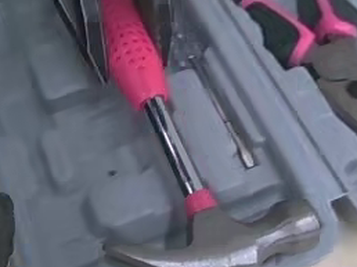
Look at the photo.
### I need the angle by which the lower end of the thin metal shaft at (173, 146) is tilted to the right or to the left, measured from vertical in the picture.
right by 25 degrees

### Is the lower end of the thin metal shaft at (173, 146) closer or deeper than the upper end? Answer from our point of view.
closer

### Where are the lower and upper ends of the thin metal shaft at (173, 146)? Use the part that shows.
(194, 193) and (152, 99)

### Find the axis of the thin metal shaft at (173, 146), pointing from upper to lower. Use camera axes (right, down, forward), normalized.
x=0.40, y=0.87, z=-0.28

